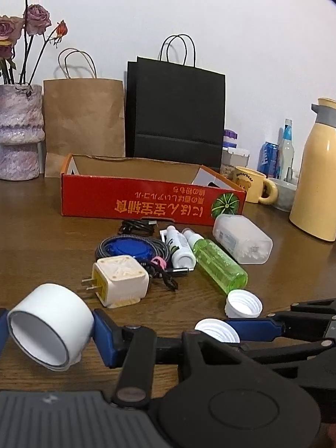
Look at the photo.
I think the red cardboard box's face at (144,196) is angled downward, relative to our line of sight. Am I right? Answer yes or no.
yes
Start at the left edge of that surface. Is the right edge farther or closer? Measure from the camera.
farther
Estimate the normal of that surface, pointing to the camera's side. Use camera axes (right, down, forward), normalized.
x=0.25, y=0.43, z=-0.87
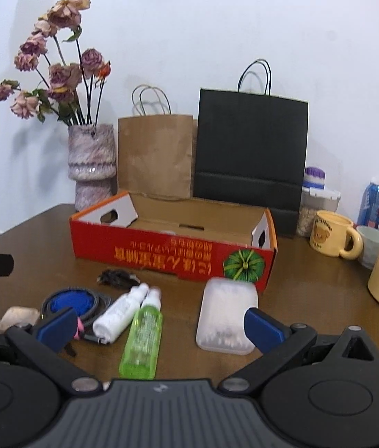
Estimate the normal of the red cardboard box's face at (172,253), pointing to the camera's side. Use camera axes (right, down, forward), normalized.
x=-0.23, y=0.35, z=-0.91
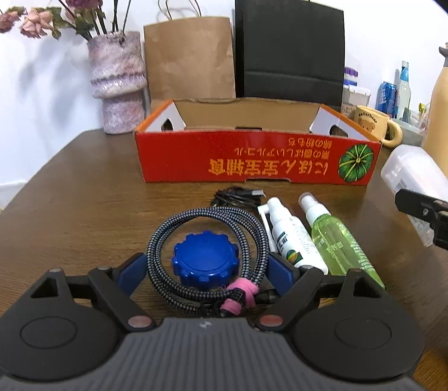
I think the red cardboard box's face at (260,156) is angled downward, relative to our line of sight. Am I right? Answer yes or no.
yes
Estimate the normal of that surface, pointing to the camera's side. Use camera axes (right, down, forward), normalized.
x=0.02, y=0.60, z=-0.80
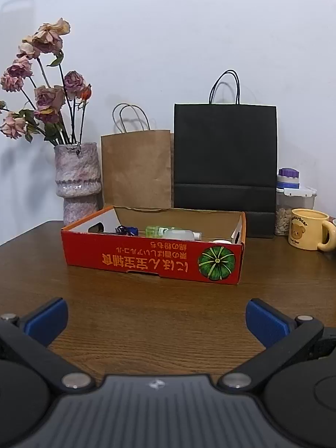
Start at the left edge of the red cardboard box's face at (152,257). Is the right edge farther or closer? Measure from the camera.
closer
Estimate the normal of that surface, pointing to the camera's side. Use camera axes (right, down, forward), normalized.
x=-0.26, y=0.31, z=-0.92
